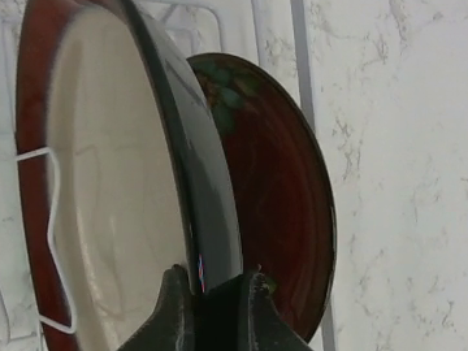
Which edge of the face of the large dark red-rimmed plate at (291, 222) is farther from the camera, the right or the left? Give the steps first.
Normal (right, down, forward): x=-0.53, y=0.04, z=-0.85
Result: the left edge
